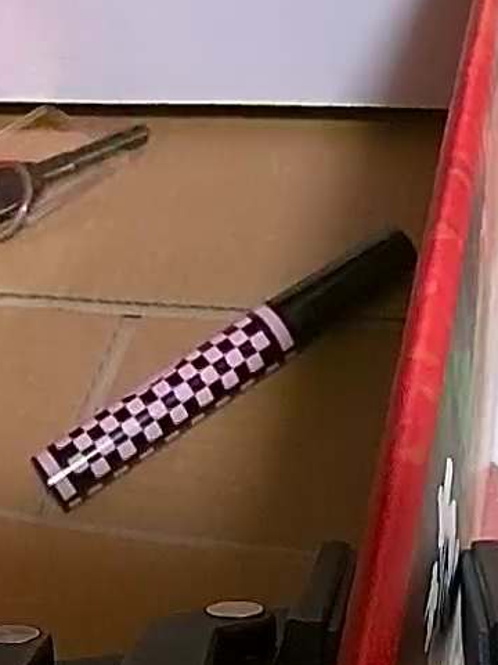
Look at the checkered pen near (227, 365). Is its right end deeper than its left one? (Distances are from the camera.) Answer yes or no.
yes
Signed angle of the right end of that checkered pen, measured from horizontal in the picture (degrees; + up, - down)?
34
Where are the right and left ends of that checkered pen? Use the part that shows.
(411, 242) and (46, 489)
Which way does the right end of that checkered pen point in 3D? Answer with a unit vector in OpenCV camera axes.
[0.80, -0.53, 0.29]
